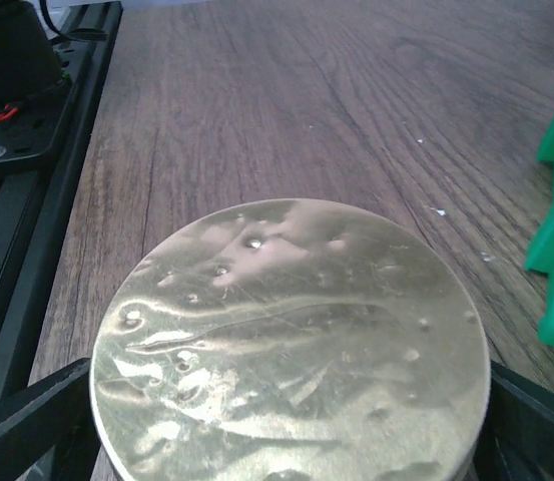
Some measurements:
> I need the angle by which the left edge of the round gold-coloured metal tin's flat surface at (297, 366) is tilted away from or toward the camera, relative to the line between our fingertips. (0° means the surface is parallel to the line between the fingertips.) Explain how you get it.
Normal (right, down, forward): x=-0.05, y=-0.67, z=-0.74
Line between the fingertips: x=1.00, y=0.00, z=-0.01
Result: Away from the camera by 3°
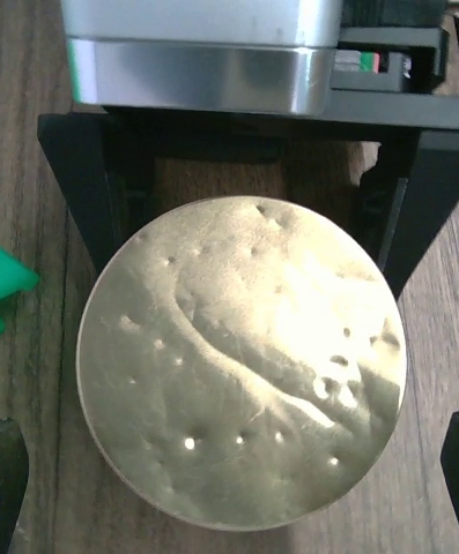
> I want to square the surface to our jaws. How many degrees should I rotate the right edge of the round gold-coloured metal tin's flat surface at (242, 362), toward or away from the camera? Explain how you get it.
Normal (right, down, forward): x=-0.04, y=-0.23, z=-0.97
Line between the fingertips: x=1.00, y=-0.01, z=-0.01
Result: Turn it away from the camera by 1°
